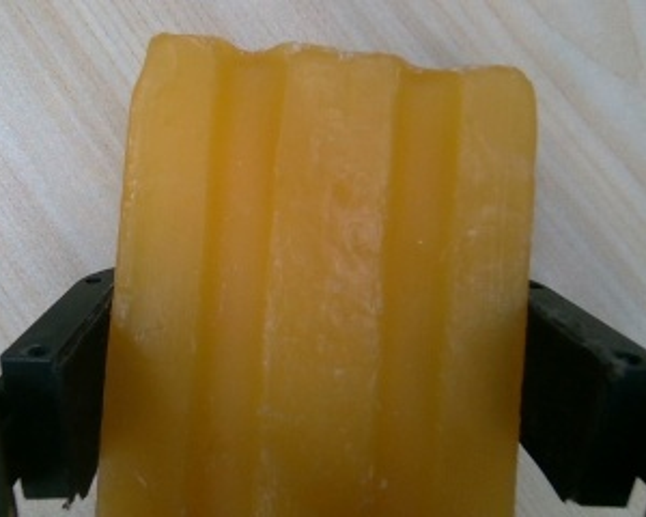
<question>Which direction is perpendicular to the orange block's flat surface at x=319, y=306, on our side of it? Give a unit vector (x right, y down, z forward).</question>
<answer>(0.13, -0.03, -0.99)</answer>
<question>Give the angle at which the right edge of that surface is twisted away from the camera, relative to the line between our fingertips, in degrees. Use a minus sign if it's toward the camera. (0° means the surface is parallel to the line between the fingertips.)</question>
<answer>-1</answer>
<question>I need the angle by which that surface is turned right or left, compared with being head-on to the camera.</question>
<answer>7° right.</answer>
